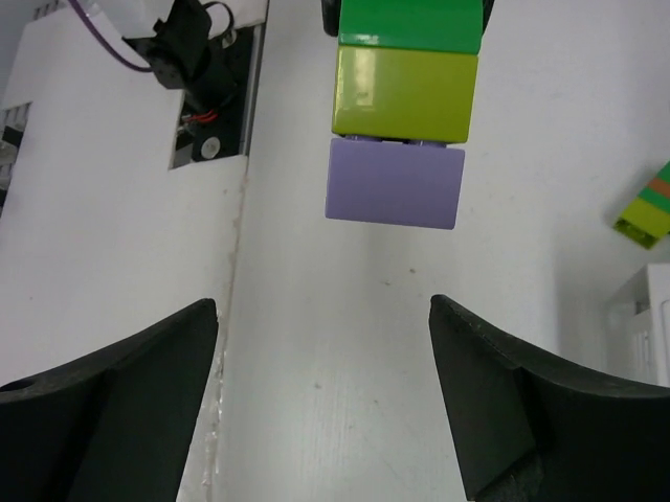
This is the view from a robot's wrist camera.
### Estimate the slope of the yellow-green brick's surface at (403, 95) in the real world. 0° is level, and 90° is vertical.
34 degrees

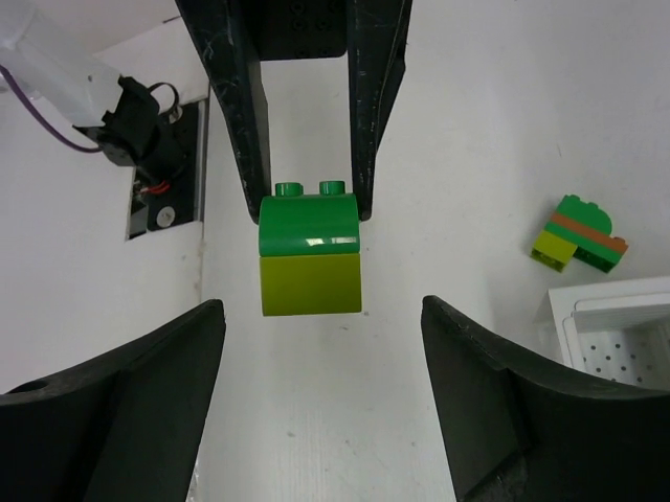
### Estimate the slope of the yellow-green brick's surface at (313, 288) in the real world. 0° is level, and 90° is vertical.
32 degrees

